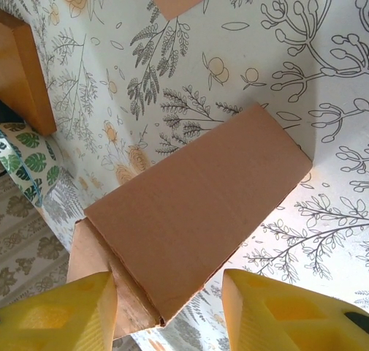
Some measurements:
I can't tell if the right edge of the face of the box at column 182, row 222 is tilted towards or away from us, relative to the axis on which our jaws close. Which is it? away from us
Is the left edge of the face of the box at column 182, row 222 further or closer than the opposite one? closer
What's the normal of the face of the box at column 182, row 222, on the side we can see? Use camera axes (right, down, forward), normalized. [0.34, -0.44, -0.83]
